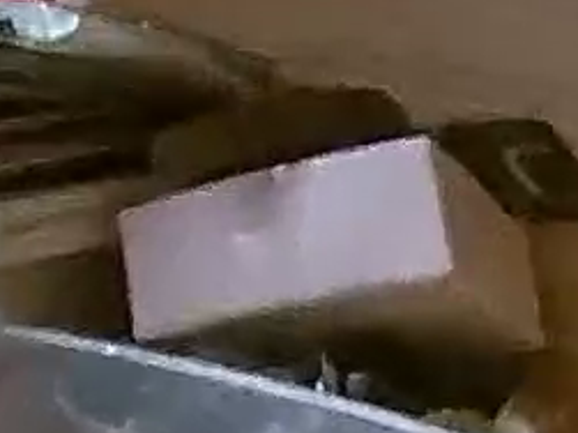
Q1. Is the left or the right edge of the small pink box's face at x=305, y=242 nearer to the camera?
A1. Right.

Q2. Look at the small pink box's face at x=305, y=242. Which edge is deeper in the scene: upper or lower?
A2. Upper.

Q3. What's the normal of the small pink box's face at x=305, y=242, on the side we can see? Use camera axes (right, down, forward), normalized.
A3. [-0.41, -0.23, -0.89]

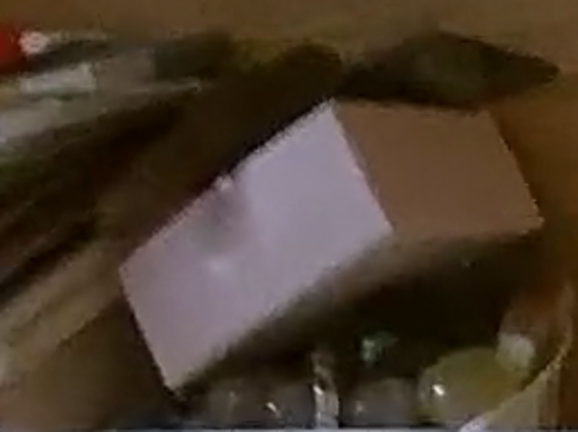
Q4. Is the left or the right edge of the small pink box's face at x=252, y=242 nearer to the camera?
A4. Right.

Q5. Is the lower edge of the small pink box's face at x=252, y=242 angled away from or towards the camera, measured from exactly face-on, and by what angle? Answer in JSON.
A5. {"direction": "away", "degrees": 6}

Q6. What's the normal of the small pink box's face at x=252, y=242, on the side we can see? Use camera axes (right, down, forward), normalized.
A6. [-0.57, 0.07, -0.82]

